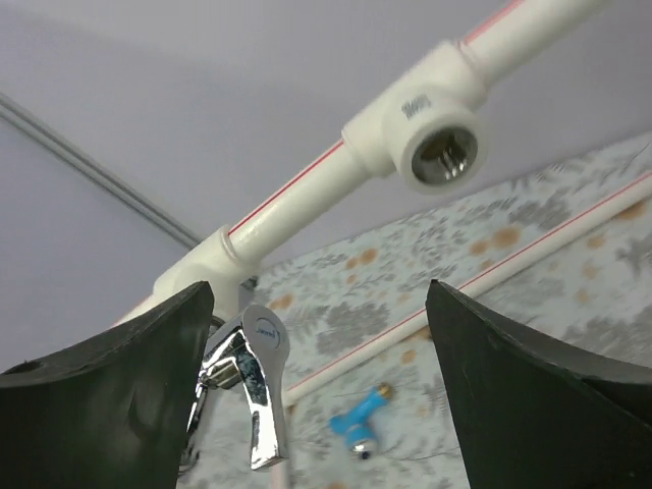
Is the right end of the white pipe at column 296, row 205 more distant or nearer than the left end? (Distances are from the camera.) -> nearer
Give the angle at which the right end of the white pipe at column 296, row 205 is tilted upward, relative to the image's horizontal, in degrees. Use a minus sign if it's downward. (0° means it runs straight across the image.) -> 39
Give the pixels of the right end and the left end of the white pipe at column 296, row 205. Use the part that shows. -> column 356, row 157 and column 236, row 254
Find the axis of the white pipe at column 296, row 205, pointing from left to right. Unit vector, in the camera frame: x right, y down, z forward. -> [0.76, -0.56, -0.34]
